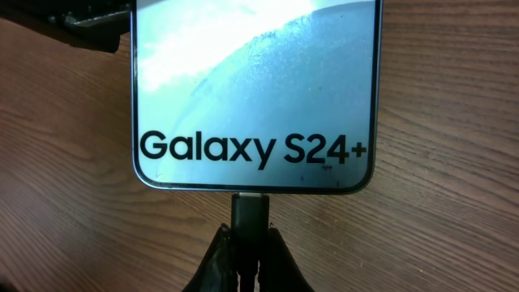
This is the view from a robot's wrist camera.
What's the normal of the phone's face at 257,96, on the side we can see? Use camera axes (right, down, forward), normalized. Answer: x=-0.03, y=0.09, z=-1.00
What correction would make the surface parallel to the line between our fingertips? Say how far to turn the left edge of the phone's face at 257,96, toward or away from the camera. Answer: Turn it toward the camera by 2°
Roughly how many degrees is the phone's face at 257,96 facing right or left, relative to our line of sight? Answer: Left by 2°
